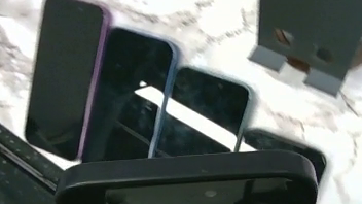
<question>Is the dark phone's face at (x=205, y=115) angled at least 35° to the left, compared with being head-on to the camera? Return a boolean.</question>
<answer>false</answer>
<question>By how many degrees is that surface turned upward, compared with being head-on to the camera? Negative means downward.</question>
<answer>-3</answer>
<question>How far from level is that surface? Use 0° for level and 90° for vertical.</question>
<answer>1°</answer>
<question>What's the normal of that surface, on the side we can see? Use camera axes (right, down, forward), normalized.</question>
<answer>(-0.40, 0.01, -0.92)</answer>
